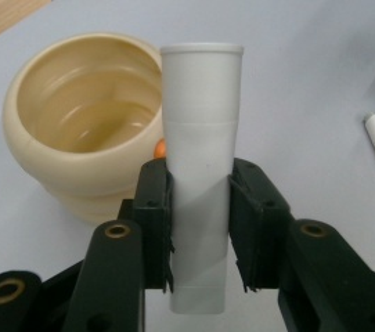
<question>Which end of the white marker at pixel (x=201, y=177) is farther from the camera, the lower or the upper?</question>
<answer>lower</answer>
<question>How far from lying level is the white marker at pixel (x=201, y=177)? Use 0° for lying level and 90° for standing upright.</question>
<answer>39 deg</answer>
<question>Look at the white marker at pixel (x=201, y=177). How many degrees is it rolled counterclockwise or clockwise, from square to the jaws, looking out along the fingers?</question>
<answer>1 deg CCW</answer>
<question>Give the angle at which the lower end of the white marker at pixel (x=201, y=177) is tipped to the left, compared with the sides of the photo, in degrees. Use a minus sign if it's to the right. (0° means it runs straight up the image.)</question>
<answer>0</answer>
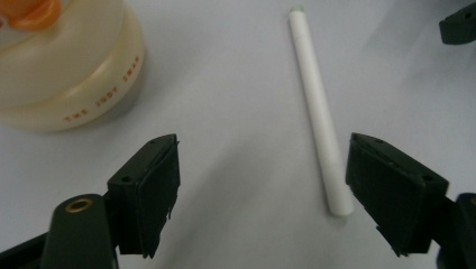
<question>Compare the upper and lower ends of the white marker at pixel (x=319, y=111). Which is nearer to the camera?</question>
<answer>lower</answer>
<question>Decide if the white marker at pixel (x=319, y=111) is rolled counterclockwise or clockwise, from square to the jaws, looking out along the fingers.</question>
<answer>CCW</answer>
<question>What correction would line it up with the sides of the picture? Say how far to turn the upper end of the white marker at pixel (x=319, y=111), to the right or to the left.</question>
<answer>turn it 13 deg right</answer>
